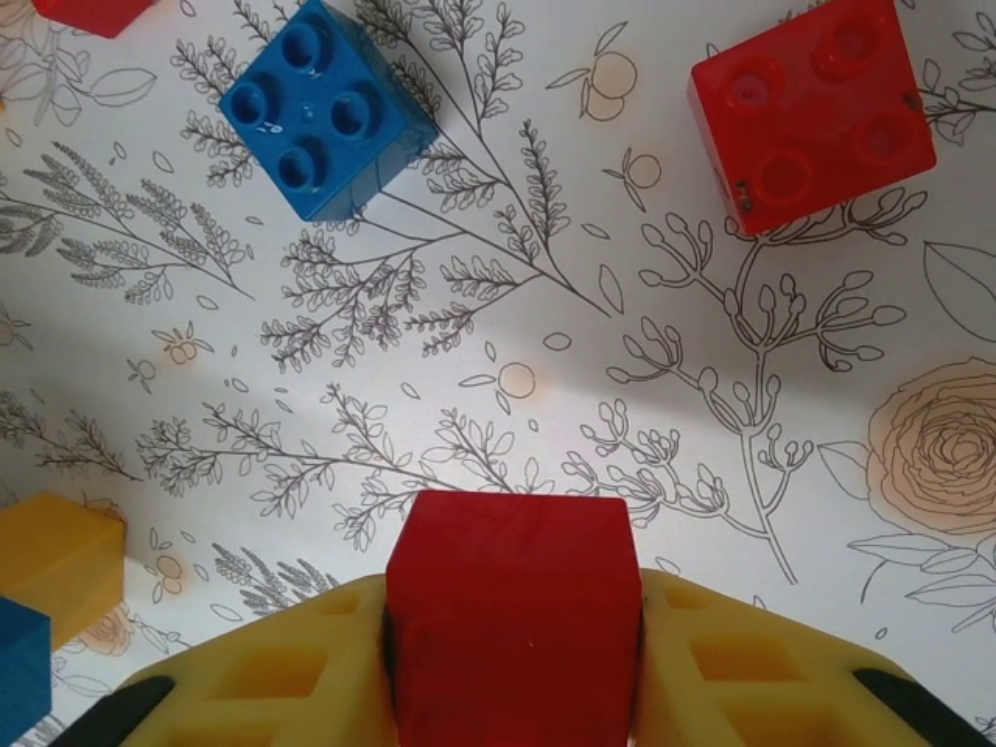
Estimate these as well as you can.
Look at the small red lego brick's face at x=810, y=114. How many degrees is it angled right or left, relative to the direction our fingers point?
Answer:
Left by 18°.
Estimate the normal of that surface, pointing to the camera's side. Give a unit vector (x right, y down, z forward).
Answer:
[-0.30, 0.27, -0.92]
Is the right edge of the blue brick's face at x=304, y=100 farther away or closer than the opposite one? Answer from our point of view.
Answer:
Closer.
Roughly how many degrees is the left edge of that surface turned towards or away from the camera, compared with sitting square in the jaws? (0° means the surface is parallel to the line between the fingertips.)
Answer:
Away by 14°.
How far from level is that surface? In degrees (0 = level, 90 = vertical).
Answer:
0°.
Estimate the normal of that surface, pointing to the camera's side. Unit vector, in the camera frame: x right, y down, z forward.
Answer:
[-0.25, 0.25, -0.94]
